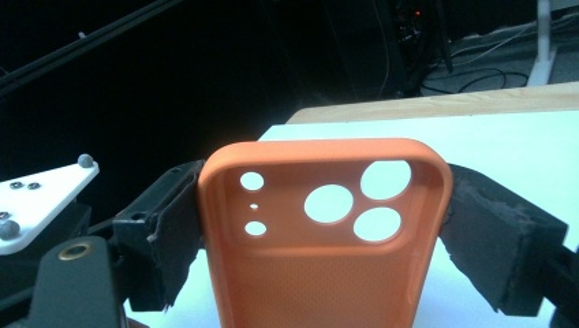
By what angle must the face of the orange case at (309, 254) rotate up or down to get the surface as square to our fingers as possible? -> 0°
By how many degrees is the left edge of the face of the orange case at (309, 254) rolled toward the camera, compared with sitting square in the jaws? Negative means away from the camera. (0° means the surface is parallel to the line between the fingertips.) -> -1
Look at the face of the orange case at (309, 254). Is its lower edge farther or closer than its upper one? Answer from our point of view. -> farther
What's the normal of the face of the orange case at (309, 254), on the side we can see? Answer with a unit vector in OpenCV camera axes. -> (-0.02, 0.31, -0.95)
